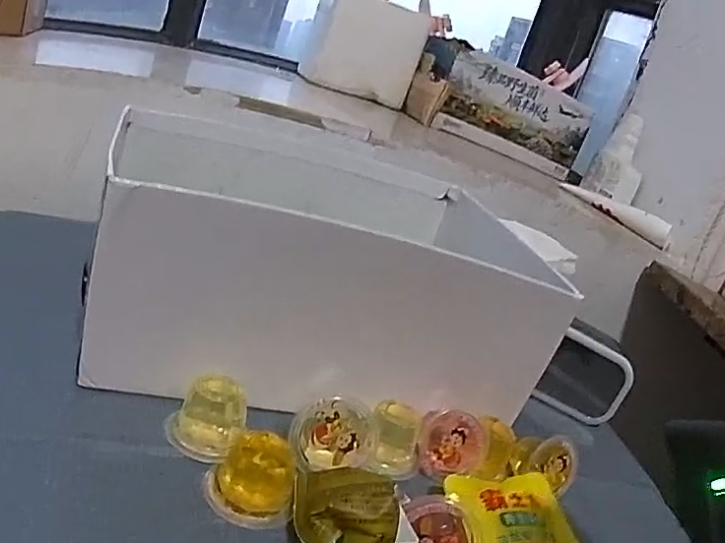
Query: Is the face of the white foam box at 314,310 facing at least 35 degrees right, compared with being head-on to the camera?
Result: no
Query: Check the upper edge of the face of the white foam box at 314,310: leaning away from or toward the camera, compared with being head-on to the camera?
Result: toward
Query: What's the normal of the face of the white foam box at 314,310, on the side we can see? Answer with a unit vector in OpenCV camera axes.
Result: [0.28, 0.45, -0.85]
